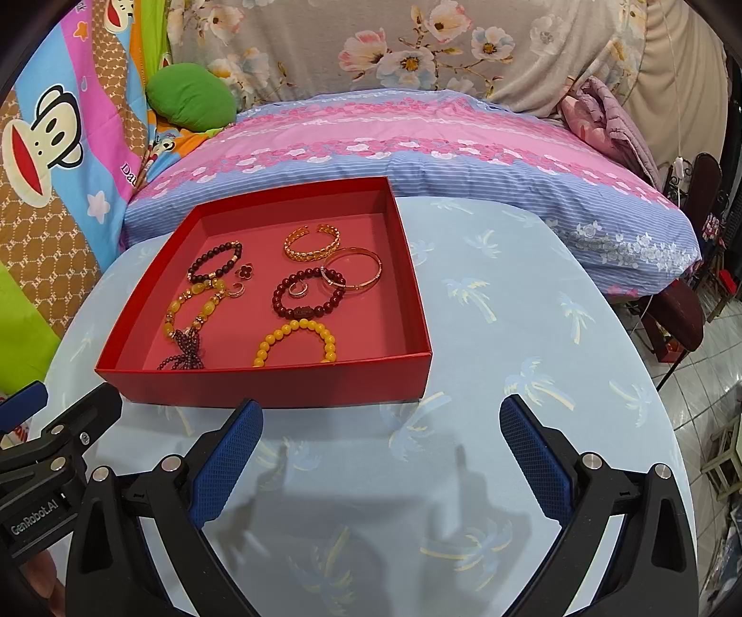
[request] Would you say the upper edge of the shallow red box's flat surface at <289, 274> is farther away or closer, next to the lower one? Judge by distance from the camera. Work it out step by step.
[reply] Normal (right, down, forward): [-0.05, -0.68, -0.73]
Result: Farther away
